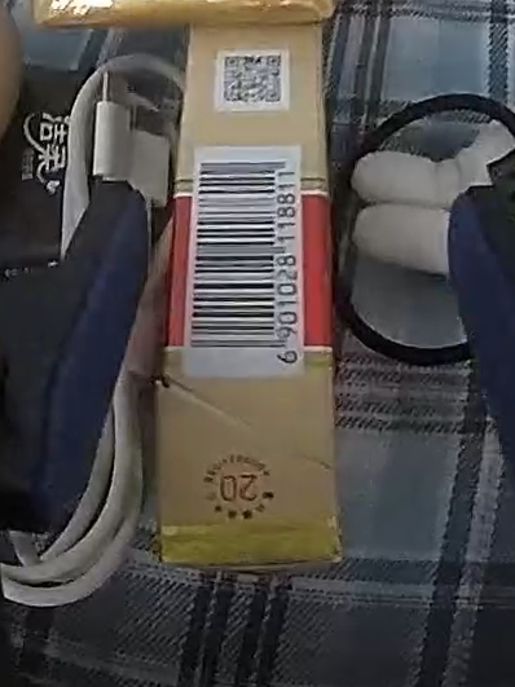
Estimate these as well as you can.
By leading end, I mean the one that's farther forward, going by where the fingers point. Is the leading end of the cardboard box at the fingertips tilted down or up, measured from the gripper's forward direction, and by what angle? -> up by 36 degrees
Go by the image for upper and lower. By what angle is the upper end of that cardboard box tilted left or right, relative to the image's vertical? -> right by 1 degree
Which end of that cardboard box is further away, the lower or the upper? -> the upper end
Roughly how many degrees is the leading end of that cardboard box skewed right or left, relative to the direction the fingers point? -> 0 degrees
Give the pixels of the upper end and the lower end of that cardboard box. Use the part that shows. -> <256, 23> and <242, 568>
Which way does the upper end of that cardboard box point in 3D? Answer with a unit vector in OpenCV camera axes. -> x=0.02, y=-0.97, z=0.25
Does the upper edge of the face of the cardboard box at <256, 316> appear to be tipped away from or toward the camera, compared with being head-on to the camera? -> away from the camera
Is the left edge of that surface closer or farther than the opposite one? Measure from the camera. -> farther
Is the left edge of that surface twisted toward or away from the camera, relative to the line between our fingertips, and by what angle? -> away from the camera by 9 degrees
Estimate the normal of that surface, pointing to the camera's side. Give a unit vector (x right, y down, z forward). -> x=-0.18, y=-0.25, z=-0.95
